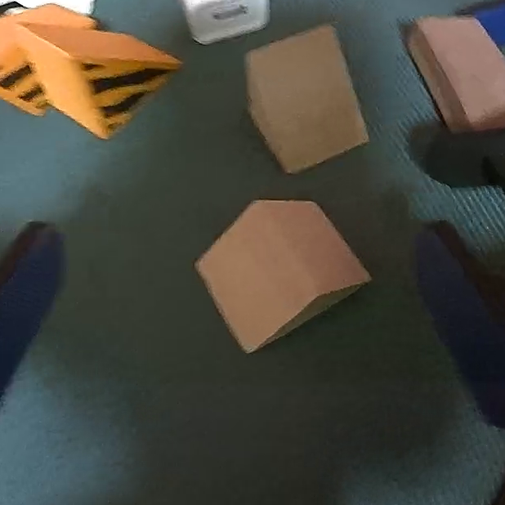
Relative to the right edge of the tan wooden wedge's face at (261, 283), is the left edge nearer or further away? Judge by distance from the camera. Further away.
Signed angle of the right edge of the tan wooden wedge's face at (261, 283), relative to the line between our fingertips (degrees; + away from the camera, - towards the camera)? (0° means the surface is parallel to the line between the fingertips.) -41
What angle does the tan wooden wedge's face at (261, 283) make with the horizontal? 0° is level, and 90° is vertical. 46 degrees.
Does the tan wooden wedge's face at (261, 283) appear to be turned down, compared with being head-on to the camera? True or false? True.
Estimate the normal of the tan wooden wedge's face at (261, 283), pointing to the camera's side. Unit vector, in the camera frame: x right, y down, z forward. x=-0.64, y=0.08, z=-0.77
